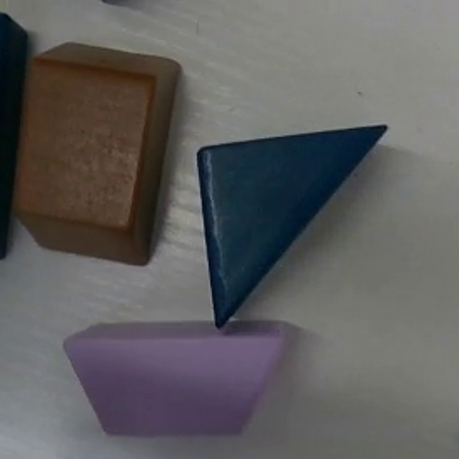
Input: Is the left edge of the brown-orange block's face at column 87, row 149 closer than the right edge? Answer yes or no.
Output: no
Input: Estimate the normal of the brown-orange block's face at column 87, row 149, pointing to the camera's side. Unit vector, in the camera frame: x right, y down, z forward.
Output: [-0.07, -0.01, -1.00]
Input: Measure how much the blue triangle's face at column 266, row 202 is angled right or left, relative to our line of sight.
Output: 1 deg left
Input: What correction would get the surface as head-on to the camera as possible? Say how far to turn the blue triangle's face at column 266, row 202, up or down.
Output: turn it 3 deg down
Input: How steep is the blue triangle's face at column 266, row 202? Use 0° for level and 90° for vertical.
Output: 1 deg
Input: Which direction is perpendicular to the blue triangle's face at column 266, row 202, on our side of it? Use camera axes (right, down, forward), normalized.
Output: [-0.08, -0.01, -1.00]
